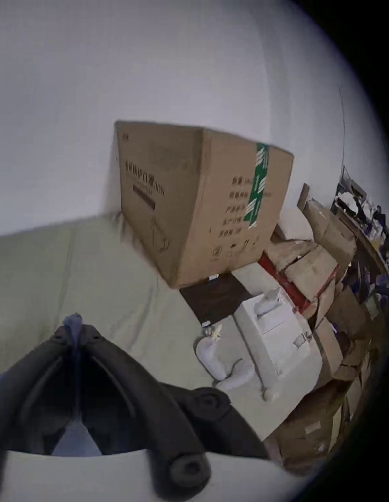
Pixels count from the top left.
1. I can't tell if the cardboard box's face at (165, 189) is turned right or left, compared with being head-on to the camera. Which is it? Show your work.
Normal (right, down, forward): x=-0.79, y=0.17, z=-0.59
Result: Left.
